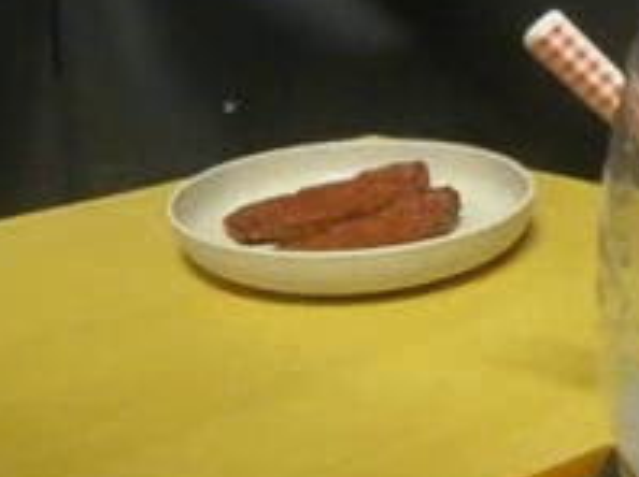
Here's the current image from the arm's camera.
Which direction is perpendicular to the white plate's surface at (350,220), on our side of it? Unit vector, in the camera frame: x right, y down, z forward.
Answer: x=-0.18, y=-0.91, z=-0.38
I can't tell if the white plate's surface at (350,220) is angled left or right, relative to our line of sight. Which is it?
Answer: Left.
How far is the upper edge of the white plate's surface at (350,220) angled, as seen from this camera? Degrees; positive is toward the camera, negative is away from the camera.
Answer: -68
